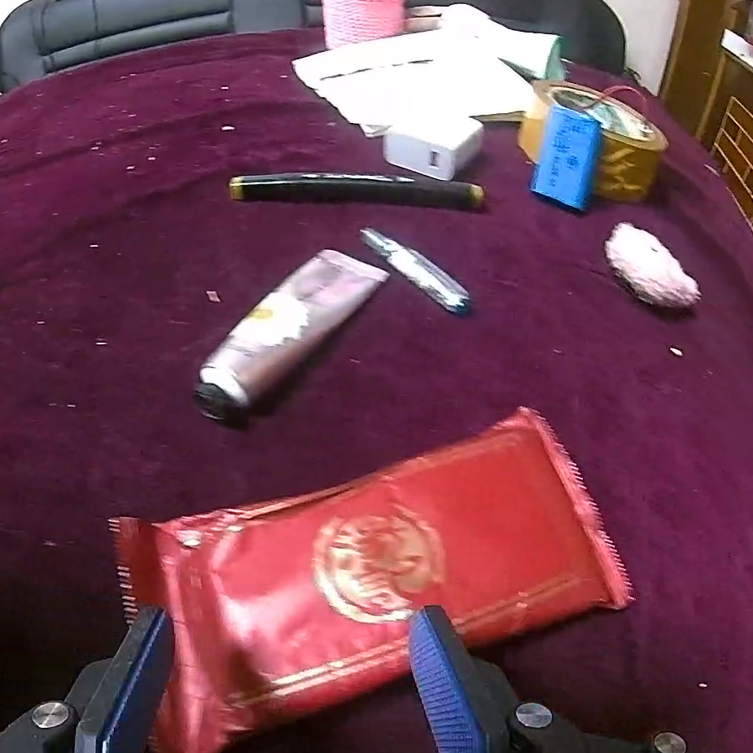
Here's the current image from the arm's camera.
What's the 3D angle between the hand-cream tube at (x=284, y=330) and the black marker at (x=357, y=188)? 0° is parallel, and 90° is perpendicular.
61°.
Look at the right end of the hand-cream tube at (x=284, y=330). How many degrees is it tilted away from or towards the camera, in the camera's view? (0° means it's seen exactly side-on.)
Away by 36°.
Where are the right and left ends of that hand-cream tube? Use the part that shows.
(x=371, y=253) and (x=200, y=410)
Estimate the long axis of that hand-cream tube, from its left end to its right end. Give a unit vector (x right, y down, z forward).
(0.52, -0.61, 0.60)
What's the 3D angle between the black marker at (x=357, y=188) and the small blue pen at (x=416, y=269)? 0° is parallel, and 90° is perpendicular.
44°.
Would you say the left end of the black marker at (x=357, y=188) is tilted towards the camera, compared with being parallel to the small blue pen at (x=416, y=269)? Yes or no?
Yes.
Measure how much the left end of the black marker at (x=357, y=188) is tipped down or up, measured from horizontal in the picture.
Up by 2°.
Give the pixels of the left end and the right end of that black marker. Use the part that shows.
(x=229, y=189) and (x=484, y=200)
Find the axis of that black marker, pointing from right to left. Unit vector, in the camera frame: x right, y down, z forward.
(-1.00, -0.07, -0.02)
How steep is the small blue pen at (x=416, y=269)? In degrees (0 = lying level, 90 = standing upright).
2°.
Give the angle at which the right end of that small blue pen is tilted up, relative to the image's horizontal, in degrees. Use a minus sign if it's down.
-36
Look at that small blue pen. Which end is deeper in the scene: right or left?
Left.
